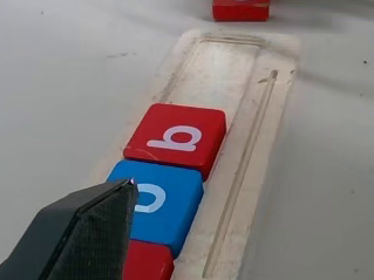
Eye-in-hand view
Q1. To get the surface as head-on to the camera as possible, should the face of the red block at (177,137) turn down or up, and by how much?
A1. turn it down by 51°

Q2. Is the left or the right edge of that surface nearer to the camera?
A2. right

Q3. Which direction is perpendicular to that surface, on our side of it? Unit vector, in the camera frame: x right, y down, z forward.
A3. x=-0.14, y=-0.76, z=-0.63

